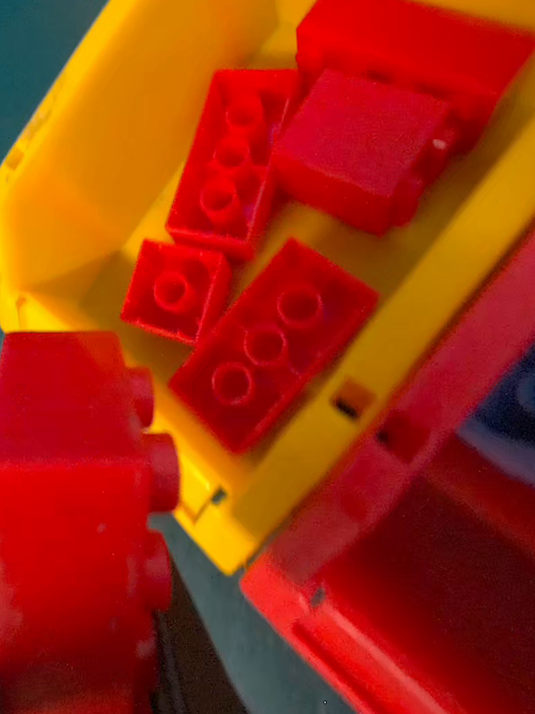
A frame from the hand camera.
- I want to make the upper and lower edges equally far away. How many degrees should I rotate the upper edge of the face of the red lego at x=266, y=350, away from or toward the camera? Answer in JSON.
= {"turn": "toward", "degrees": 8}
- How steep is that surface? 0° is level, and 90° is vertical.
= 4°
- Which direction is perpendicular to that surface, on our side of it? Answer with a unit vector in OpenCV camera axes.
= [-0.02, -0.13, -0.99]
